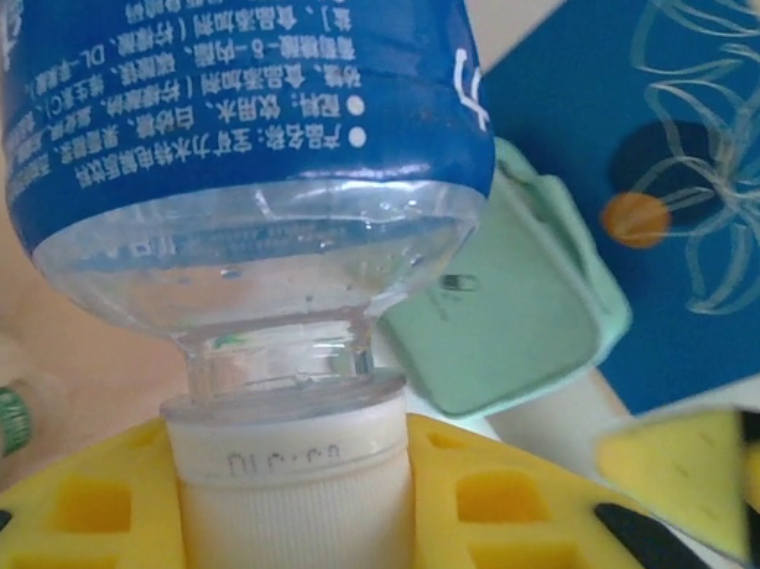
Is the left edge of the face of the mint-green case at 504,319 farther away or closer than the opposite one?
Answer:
Farther away
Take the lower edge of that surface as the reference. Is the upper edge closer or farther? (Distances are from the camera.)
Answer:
Closer
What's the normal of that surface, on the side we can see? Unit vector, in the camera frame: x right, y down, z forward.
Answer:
[-0.56, 0.29, -0.78]
